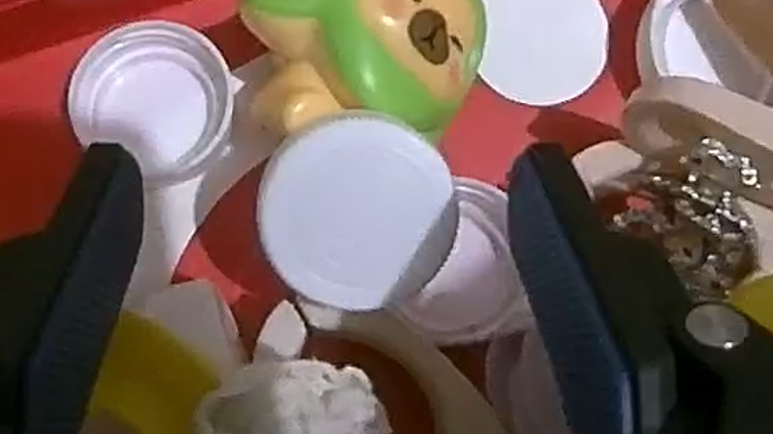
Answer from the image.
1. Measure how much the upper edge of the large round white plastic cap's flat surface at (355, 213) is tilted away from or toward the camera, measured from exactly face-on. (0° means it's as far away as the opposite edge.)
8° toward.
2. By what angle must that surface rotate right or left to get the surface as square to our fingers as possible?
Turn it 3° left.
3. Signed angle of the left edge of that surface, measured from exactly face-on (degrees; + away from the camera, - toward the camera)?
-6
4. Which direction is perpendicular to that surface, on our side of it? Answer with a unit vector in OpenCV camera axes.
x=0.14, y=0.15, z=-0.98
